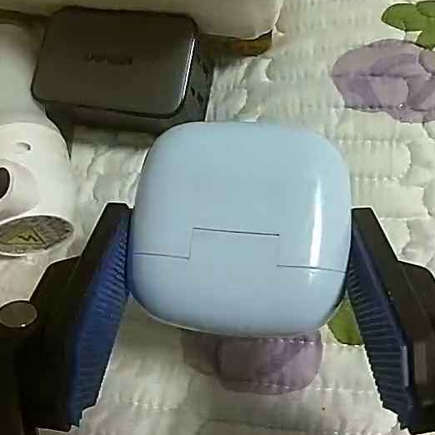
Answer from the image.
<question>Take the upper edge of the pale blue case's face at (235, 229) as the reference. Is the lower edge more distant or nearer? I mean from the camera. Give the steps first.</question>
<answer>Normal (right, down, forward): (-0.12, -0.25, -0.96)
Result: nearer</answer>
